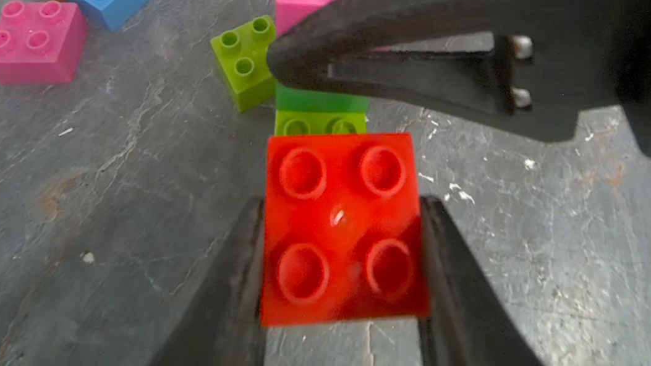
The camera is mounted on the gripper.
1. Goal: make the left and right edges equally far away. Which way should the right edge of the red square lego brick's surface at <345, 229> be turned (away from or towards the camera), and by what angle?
Turn it 4° towards the camera
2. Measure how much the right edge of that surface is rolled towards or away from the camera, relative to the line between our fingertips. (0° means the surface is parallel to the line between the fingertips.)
4° away from the camera
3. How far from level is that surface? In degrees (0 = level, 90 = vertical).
12°
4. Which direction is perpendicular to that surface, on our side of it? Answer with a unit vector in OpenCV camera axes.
(0.03, -0.08, -1.00)
